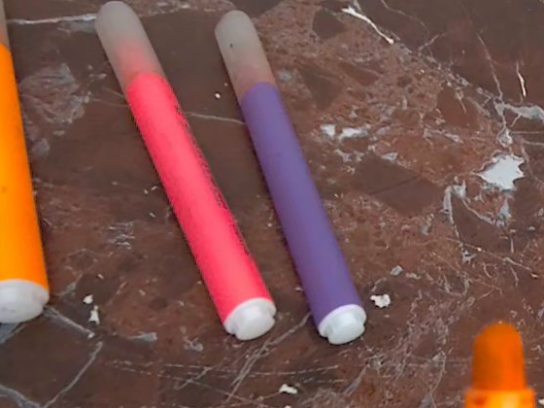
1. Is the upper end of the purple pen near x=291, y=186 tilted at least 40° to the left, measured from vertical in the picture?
no
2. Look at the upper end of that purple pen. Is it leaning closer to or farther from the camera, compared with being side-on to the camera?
farther from the camera
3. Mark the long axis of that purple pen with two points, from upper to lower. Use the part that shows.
x=226, y=13 and x=349, y=341
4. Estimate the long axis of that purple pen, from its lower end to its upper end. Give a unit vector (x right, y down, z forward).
[-0.27, -0.77, 0.58]
